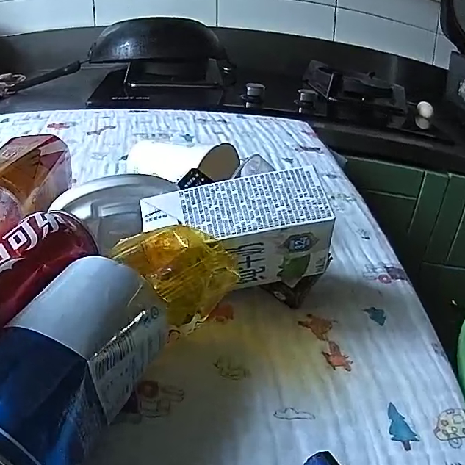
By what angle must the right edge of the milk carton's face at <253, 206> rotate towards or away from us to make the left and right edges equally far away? Turn it 4 deg away from us
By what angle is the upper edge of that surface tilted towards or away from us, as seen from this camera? 36 deg away
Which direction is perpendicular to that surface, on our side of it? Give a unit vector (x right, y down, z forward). x=-0.10, y=-0.54, z=-0.83
